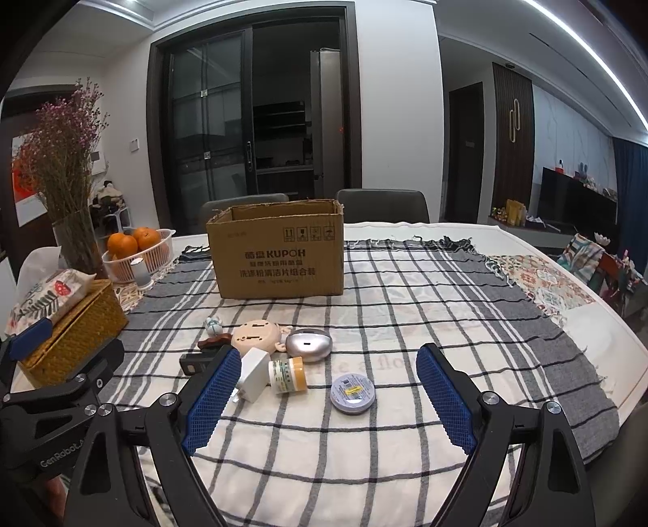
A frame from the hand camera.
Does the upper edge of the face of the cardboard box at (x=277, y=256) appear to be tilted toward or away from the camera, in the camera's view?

Toward.

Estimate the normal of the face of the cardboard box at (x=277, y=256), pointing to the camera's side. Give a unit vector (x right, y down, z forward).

(0.01, 0.42, -0.91)

